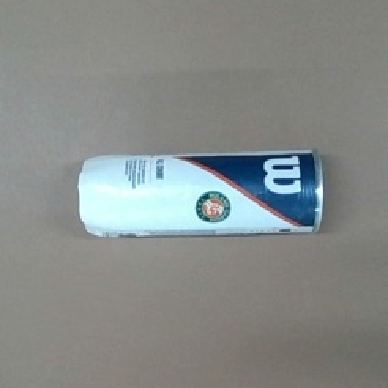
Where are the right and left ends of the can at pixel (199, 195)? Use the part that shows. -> (322, 192) and (79, 198)
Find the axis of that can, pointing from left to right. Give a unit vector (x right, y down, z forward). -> x=1.00, y=-0.02, z=-0.05
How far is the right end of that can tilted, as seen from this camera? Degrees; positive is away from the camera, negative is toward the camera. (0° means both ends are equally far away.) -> -2
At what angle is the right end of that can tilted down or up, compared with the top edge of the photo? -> Up by 1 deg
